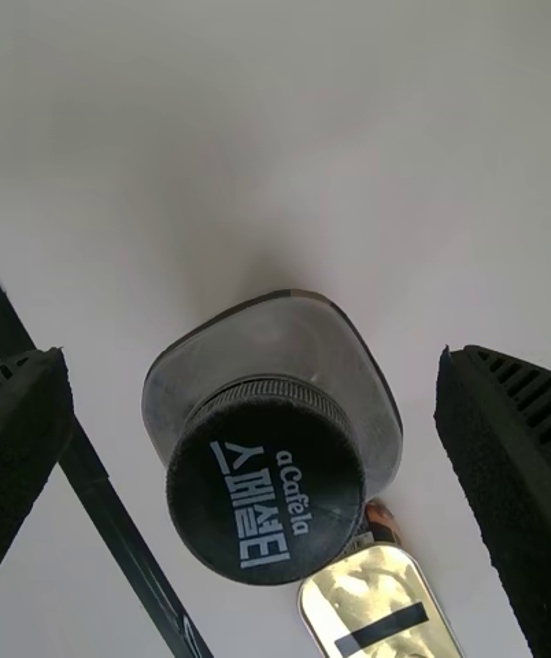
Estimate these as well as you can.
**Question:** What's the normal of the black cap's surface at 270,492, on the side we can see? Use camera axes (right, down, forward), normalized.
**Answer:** x=-0.04, y=0.10, z=-0.99

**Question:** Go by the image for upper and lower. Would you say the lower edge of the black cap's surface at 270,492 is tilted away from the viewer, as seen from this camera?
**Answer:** yes

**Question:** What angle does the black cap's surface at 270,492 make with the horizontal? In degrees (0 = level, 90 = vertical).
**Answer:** 1°

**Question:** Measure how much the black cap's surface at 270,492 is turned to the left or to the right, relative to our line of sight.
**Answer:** 3° to the left

